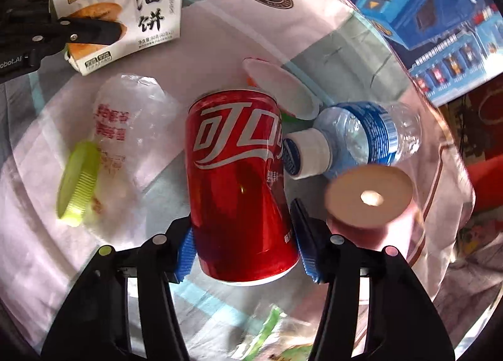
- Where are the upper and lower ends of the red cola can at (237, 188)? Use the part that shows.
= (229, 89) and (247, 286)
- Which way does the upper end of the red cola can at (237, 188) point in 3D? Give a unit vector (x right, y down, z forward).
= [-0.09, -1.00, 0.04]
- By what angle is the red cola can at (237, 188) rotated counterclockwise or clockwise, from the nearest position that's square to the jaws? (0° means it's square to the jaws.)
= CCW by 6 deg
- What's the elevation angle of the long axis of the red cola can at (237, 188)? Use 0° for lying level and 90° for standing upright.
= 3 deg
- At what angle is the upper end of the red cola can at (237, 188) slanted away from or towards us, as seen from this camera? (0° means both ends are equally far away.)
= 0 deg
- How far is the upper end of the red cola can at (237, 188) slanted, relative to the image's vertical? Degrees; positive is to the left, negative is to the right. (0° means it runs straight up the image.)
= 5
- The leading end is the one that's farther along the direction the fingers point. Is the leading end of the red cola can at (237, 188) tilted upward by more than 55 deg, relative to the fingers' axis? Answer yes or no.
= yes
